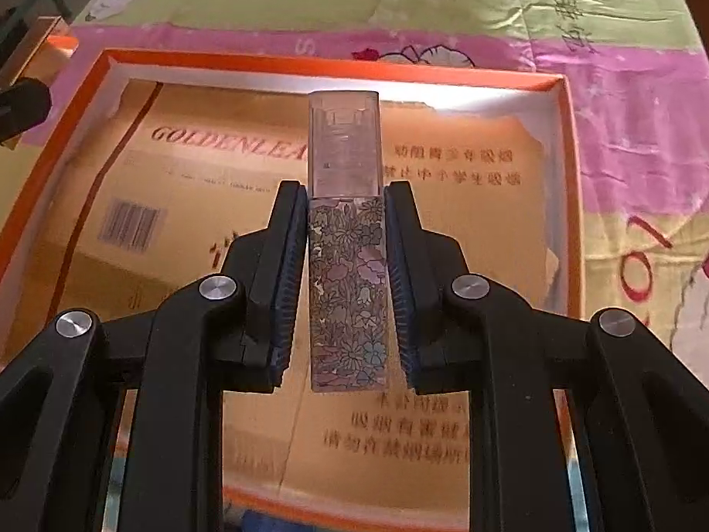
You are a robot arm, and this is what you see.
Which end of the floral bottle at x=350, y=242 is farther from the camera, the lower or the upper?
Upper.
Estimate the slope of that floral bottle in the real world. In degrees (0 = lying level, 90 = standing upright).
8 degrees.
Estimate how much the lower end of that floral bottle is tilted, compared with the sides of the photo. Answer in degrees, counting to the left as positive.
-2
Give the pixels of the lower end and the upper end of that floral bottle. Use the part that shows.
x=356, y=392 and x=344, y=91
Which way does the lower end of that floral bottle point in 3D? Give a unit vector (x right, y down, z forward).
(0.04, 0.98, -0.21)
